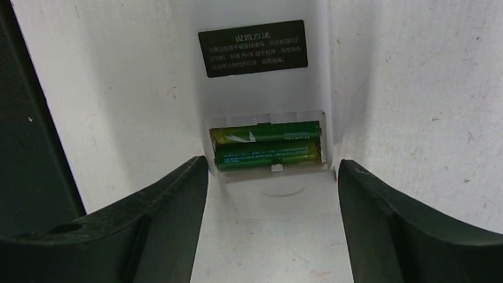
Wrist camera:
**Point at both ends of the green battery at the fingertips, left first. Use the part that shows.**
(215, 159) and (320, 149)

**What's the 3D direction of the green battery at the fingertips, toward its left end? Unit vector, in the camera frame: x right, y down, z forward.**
x=-0.99, y=0.09, z=0.12

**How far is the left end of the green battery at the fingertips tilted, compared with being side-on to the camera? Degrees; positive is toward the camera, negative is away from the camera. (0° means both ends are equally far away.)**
-5

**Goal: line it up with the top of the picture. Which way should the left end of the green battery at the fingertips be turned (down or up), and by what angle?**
Turn it up by 5°.

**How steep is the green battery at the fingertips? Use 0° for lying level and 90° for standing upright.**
2°.

